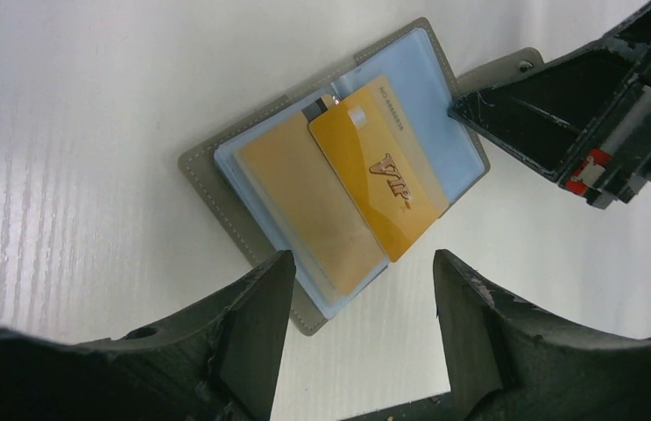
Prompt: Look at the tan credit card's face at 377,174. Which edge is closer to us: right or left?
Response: The left edge

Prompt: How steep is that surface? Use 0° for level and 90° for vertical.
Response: 2°

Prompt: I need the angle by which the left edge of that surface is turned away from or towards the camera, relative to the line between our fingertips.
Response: Towards the camera by 33°

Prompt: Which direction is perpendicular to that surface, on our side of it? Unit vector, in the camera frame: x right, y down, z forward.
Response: x=0.44, y=0.04, z=-0.90

